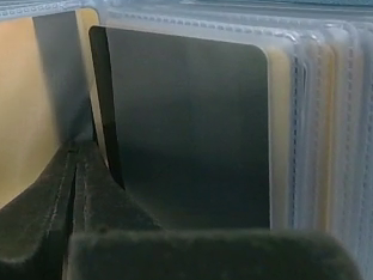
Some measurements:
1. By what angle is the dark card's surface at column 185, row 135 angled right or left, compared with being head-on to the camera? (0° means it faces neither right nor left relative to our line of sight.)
43 degrees left
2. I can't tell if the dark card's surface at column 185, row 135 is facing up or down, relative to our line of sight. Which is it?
down
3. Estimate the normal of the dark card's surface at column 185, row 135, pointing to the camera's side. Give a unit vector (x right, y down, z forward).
x=-0.63, y=0.38, z=-0.67
